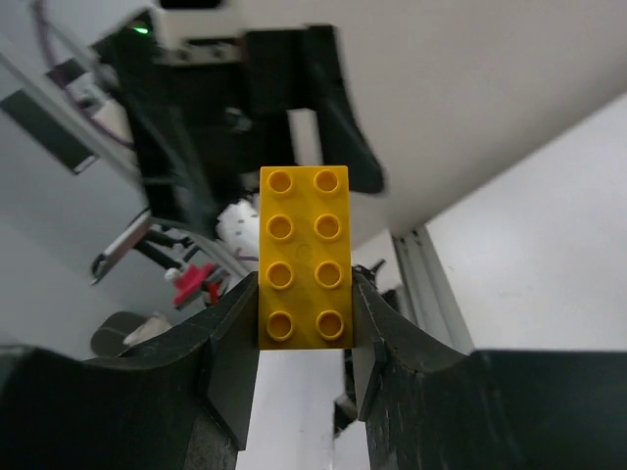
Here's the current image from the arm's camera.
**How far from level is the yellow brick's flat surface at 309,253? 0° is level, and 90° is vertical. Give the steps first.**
Normal (right, down, forward): [0.02, -0.26, -0.97]
Up: [-0.65, -0.69, -0.33]
Result: 61 degrees

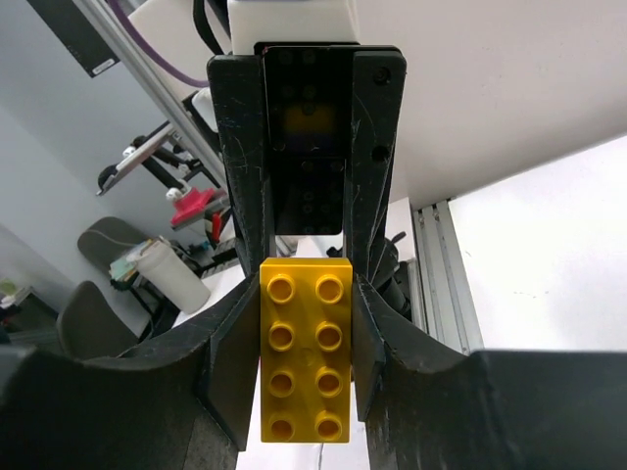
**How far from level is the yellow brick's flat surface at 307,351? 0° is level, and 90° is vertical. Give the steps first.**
Normal (right, down, forward): [-0.01, 0.00, -1.00]
Up: [-0.52, -0.72, -0.46]
Result: 62 degrees

